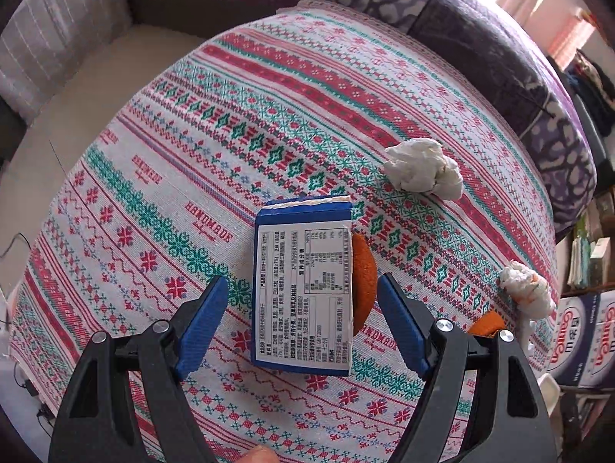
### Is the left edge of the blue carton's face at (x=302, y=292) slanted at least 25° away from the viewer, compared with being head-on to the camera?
no

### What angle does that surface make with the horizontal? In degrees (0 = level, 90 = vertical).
21°

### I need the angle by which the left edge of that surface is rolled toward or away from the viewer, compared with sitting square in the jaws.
away by 14°

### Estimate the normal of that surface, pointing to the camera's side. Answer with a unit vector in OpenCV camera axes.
[-0.21, -0.20, -0.96]

